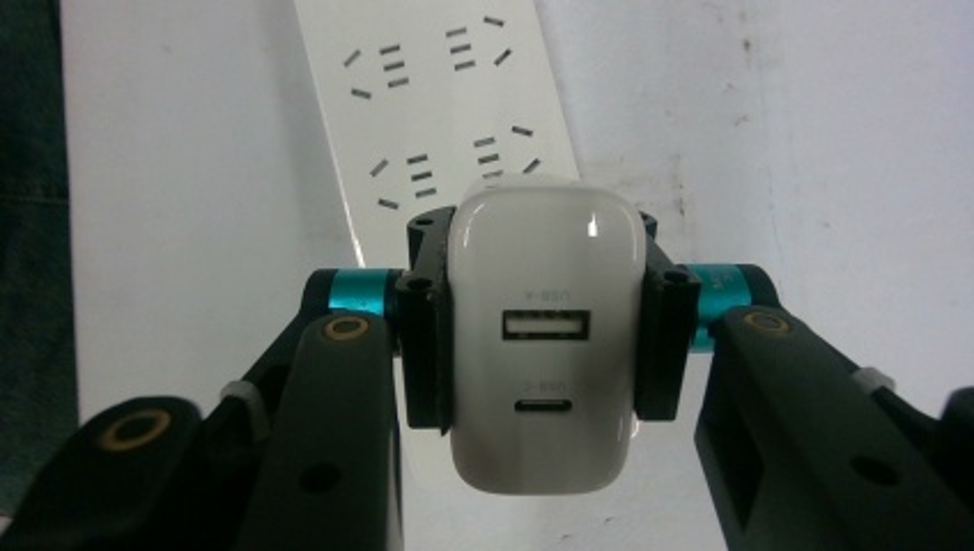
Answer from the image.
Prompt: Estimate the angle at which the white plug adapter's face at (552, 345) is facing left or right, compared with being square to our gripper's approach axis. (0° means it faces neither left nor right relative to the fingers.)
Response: 2° left

